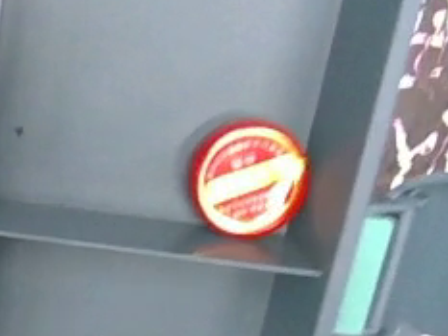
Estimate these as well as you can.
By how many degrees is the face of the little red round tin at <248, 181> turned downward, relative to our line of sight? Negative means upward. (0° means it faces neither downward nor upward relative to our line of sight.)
12
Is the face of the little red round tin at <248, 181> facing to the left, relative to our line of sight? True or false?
False
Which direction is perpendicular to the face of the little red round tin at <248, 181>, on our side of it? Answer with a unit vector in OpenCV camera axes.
(0.18, 0.19, -0.96)
